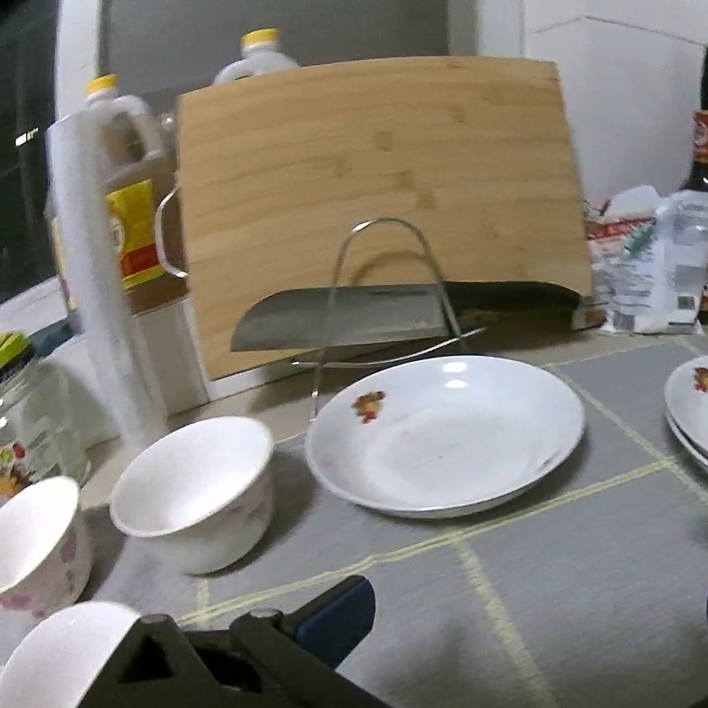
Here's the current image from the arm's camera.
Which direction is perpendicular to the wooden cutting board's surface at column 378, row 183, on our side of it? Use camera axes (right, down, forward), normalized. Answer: (0.12, 0.02, -0.99)
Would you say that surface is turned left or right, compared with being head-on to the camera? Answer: right
